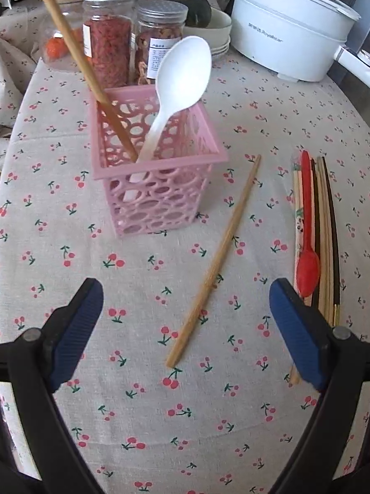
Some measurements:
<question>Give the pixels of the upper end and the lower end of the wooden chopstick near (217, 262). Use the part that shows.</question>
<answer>(260, 154) and (168, 367)</answer>
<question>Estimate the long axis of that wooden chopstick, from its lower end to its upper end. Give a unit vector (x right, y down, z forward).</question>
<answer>[0.42, -0.82, 0.40]</answer>
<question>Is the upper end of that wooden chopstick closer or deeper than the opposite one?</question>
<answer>Deeper</answer>
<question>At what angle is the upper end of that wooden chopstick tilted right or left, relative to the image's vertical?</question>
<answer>Right by 23°</answer>
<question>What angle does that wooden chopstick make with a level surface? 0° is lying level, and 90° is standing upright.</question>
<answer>1°</answer>
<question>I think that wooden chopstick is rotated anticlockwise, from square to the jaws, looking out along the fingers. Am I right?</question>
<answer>Nope</answer>
